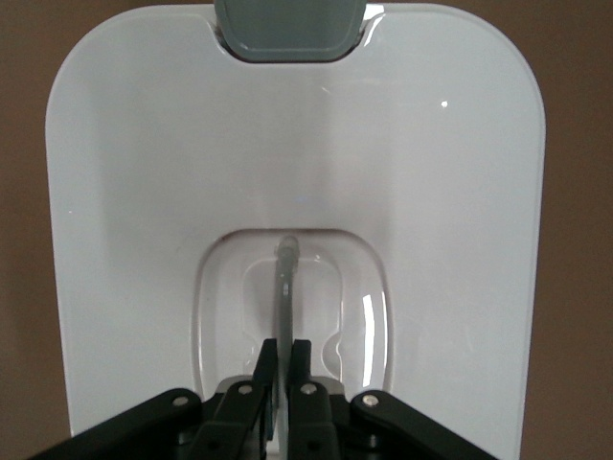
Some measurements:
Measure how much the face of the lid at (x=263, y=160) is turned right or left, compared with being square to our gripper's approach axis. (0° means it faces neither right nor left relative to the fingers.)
left by 2°
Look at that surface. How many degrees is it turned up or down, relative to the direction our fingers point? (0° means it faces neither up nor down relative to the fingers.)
down by 3°
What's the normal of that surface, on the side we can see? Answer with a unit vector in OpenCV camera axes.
[-0.05, 0.13, -0.99]
